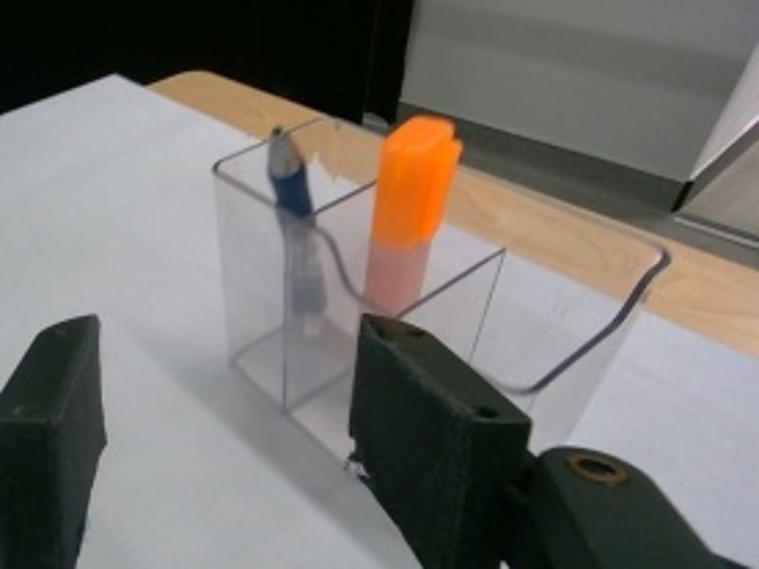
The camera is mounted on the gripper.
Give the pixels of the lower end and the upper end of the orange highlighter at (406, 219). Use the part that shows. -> (385, 314) and (429, 118)
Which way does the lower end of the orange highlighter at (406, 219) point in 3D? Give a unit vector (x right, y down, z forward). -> x=-0.14, y=0.77, z=0.62
